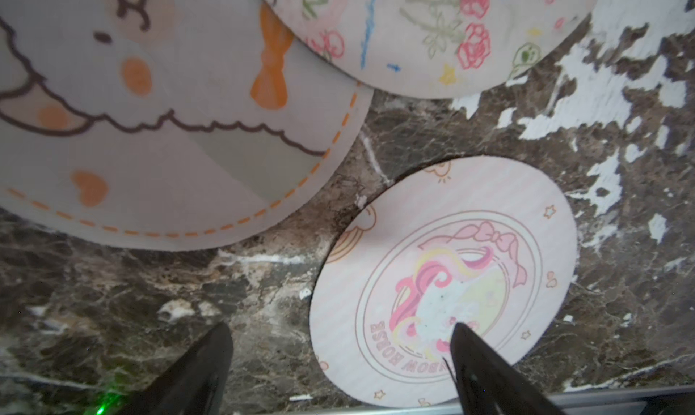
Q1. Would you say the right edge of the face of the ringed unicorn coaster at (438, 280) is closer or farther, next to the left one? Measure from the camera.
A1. farther

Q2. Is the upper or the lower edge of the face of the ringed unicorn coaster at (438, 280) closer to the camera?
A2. upper

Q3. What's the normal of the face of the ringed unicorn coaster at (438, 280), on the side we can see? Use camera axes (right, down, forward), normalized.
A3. [0.20, 0.39, -0.90]

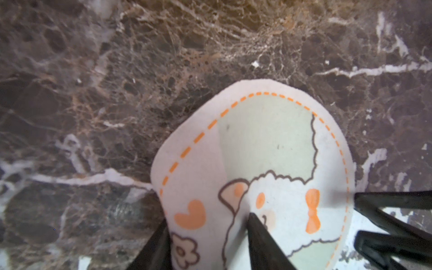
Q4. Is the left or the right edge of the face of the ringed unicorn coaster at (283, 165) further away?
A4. right

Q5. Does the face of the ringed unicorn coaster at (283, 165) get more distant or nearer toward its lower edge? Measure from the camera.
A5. more distant

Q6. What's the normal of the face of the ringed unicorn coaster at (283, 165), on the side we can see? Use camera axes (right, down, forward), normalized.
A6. [0.32, 0.11, -0.94]

